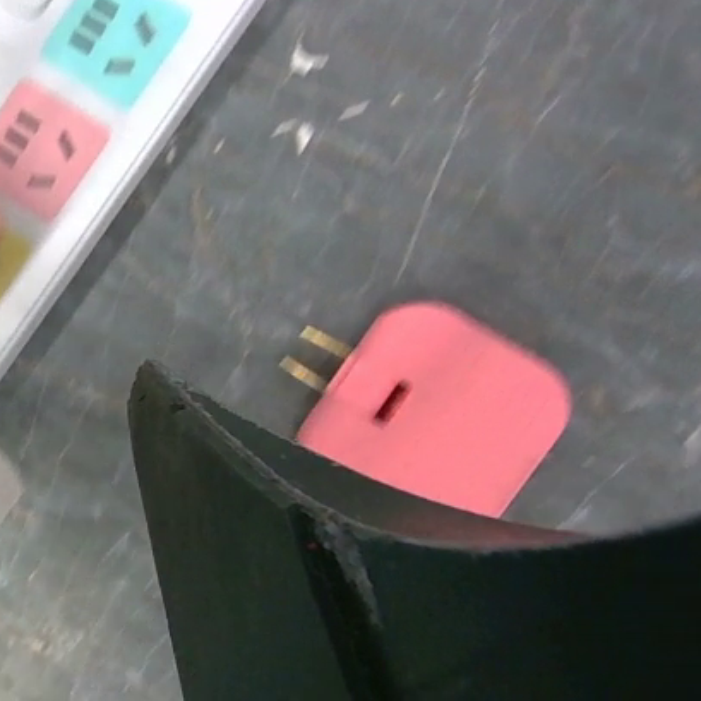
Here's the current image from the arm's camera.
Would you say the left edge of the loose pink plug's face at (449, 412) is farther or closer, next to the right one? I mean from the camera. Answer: Closer
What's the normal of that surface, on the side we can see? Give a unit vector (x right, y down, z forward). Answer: (0.24, 0.03, -0.97)
